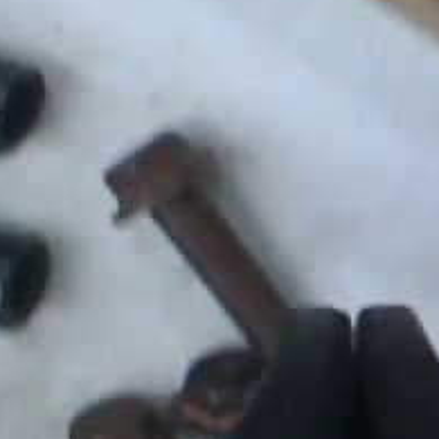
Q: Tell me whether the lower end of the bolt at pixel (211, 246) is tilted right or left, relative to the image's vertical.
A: Right.
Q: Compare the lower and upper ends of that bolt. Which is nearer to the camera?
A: The upper end.
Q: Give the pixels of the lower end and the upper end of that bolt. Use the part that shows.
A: (287, 343) and (135, 150)
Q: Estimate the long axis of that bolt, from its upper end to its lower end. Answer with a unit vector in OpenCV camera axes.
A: x=0.61, y=0.78, z=0.17
